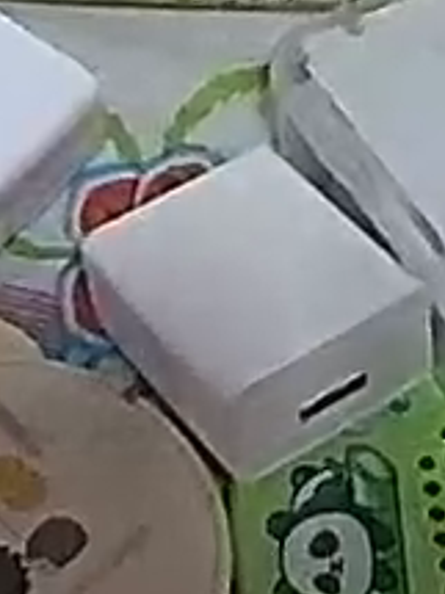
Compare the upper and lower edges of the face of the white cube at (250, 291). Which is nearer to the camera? lower
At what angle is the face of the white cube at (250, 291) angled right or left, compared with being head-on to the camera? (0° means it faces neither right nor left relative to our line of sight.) 7 deg left
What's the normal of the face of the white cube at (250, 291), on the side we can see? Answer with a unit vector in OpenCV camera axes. [-0.10, -0.59, -0.80]
